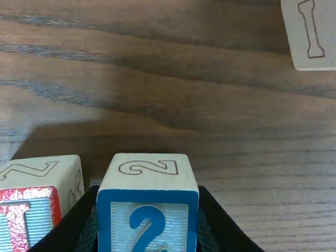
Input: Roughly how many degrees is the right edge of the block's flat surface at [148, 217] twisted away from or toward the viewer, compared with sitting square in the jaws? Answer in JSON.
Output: {"direction": "toward", "degrees": 3}
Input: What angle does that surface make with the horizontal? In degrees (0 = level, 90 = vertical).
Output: 5 degrees
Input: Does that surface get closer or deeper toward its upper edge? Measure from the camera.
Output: closer
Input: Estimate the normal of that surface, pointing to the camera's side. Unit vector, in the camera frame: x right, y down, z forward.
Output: x=0.03, y=0.17, z=-0.99
